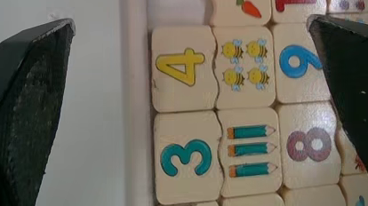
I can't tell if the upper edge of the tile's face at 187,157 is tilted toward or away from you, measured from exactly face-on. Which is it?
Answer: Toward me.
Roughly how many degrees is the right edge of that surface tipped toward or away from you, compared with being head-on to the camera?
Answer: Away from me by 13 deg.
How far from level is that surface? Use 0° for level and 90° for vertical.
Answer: 2 deg.
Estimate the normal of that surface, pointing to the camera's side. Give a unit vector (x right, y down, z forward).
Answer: x=0.21, y=0.15, z=-0.97
